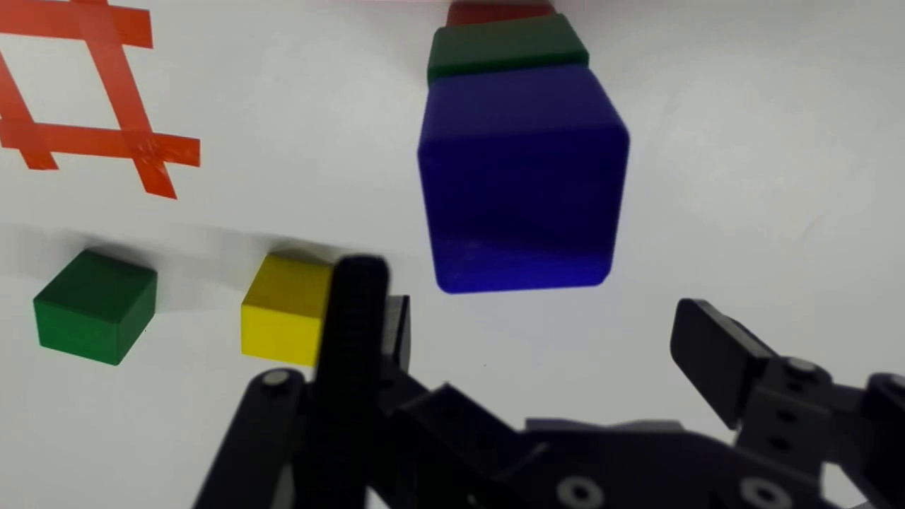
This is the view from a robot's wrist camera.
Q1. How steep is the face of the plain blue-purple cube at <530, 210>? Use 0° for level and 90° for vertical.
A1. 0°

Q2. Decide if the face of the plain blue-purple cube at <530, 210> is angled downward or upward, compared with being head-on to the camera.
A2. downward

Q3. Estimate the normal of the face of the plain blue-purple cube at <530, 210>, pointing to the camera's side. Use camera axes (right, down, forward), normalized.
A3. x=-0.03, y=0.64, z=-0.77

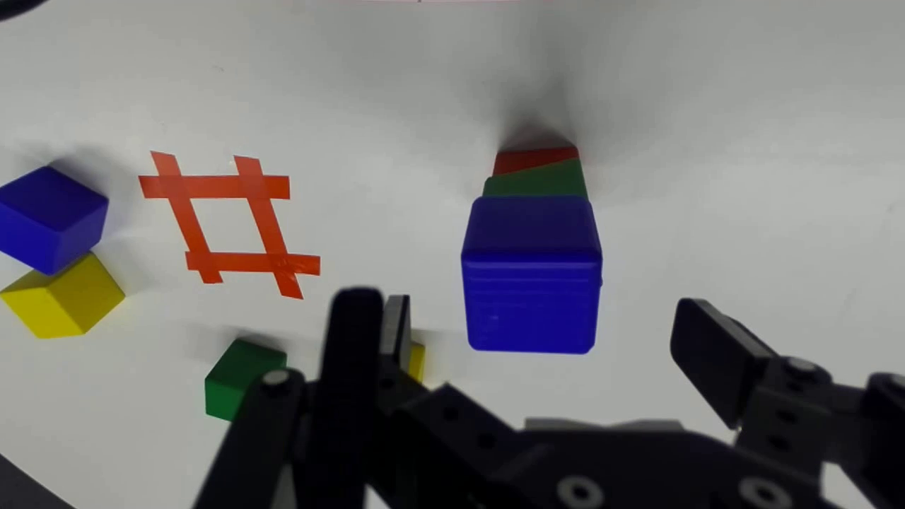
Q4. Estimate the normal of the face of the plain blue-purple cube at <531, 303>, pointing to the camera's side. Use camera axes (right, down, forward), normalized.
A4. x=-0.13, y=0.54, z=-0.83

